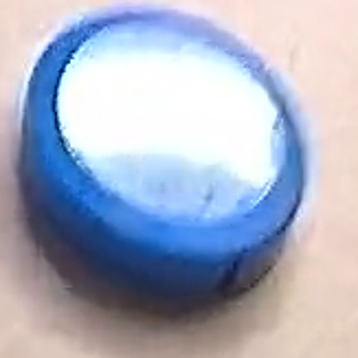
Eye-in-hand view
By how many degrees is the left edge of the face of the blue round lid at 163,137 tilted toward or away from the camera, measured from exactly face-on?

15 degrees toward

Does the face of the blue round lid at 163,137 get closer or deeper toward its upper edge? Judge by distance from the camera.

deeper

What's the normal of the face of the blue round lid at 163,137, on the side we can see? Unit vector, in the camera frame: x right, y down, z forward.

[0.22, -0.59, -0.78]

